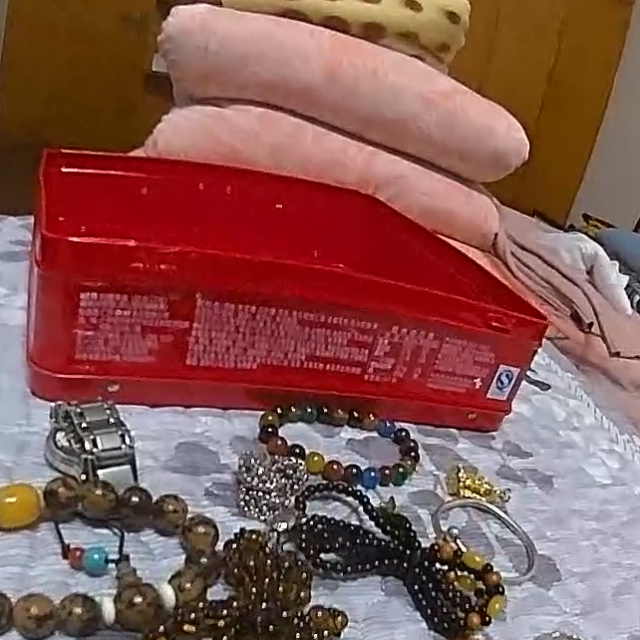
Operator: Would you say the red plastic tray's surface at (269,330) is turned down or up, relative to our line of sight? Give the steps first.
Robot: Normal (right, down, forward): x=0.36, y=0.43, z=-0.83
Result: Down.
